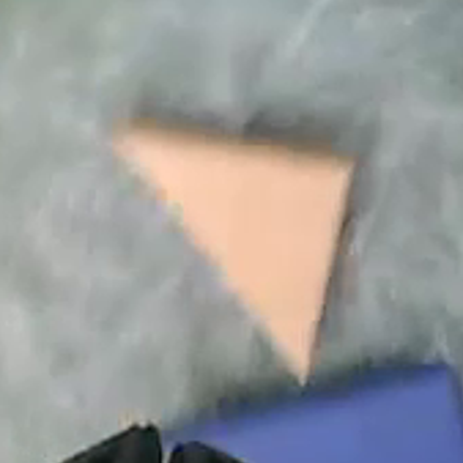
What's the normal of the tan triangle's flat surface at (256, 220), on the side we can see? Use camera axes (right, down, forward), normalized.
x=-0.07, y=0.42, z=-0.90
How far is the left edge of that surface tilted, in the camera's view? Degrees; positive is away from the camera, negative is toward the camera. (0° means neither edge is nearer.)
3
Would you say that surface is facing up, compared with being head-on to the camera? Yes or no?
no
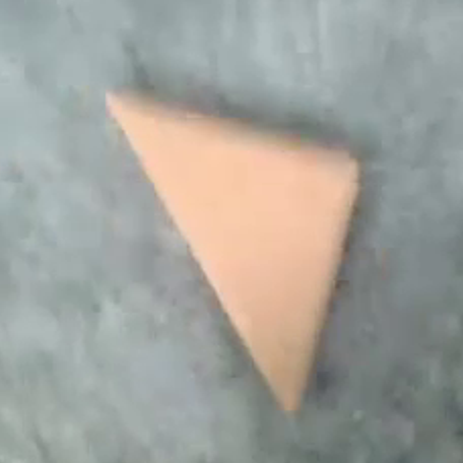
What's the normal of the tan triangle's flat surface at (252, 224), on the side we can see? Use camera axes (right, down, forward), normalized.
x=-0.17, y=0.00, z=-0.99
